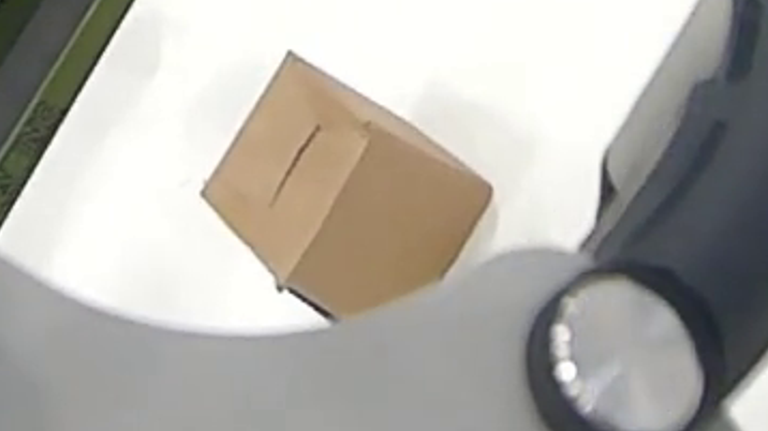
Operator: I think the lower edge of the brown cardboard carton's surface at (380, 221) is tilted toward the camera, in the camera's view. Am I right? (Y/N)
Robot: N
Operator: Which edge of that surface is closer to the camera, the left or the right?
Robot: left
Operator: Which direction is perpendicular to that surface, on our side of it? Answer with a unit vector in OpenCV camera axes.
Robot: [0.39, 0.41, -0.82]
